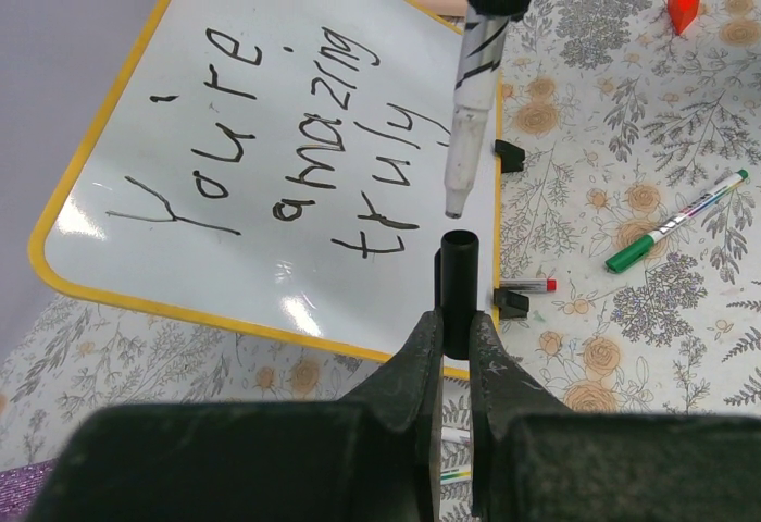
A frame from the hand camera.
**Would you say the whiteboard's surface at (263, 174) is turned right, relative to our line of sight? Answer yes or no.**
yes

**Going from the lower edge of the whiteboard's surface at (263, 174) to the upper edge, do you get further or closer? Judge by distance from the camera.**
further

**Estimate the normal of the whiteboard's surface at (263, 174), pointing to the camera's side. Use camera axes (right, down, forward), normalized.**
[0.41, -0.36, -0.84]

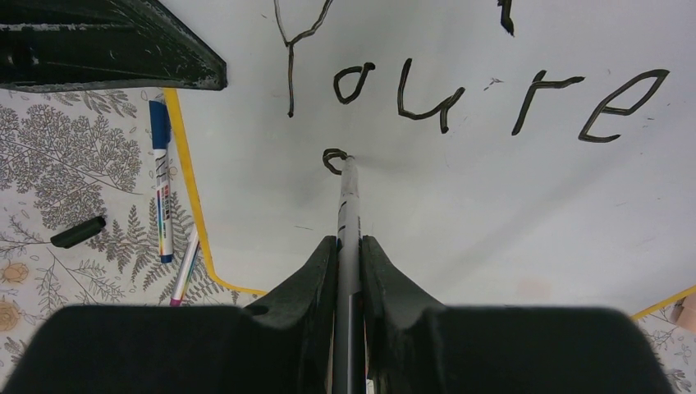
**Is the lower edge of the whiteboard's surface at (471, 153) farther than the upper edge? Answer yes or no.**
yes

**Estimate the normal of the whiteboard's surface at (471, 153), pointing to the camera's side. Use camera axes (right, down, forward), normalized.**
[-0.07, 0.74, -0.66]

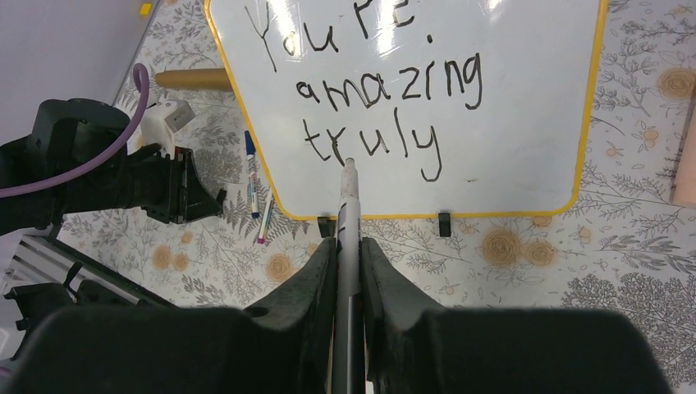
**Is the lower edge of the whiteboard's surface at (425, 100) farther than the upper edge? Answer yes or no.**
yes

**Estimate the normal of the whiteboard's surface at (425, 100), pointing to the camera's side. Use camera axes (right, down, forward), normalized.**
[-0.25, 0.56, -0.79]

